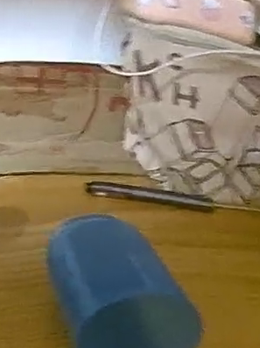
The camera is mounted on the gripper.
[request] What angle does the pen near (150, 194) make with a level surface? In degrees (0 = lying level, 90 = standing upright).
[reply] 0°
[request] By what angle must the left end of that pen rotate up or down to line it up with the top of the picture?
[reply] turn it down by 9°
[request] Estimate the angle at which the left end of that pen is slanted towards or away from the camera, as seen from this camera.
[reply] towards by 7°
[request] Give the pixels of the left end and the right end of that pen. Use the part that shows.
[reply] (86, 186) and (215, 206)
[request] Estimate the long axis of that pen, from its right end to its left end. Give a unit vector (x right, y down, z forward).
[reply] x=-0.99, y=-0.09, z=-0.07
